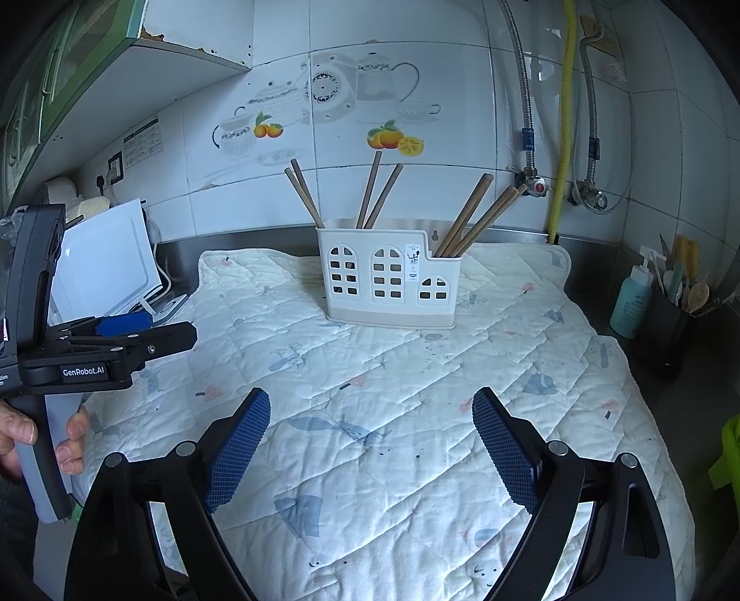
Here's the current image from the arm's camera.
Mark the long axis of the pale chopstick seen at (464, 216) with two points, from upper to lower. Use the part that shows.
(490, 174) and (436, 258)
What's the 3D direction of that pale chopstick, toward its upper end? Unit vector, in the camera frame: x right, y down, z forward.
x=0.22, y=-0.50, z=-0.84
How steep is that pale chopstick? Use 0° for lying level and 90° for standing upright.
56 degrees
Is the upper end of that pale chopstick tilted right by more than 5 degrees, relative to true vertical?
yes
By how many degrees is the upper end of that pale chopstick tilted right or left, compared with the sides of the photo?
33 degrees right
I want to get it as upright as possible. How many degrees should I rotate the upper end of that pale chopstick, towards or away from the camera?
turn it 25 degrees away from the camera
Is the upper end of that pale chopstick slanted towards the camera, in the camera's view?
yes
